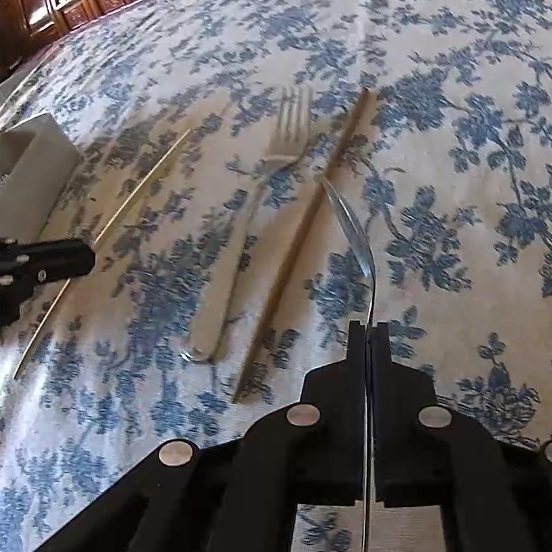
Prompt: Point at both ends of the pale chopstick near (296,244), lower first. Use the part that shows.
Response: (231,402) and (368,90)

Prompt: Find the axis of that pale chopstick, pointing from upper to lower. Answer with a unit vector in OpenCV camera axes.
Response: x=-0.38, y=0.85, z=-0.36

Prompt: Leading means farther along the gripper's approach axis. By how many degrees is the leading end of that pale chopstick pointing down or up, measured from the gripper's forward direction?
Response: Up by 43°

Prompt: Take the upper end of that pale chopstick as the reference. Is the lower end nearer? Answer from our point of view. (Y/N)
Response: Y

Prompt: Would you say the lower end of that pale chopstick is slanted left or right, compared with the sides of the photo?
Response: Left

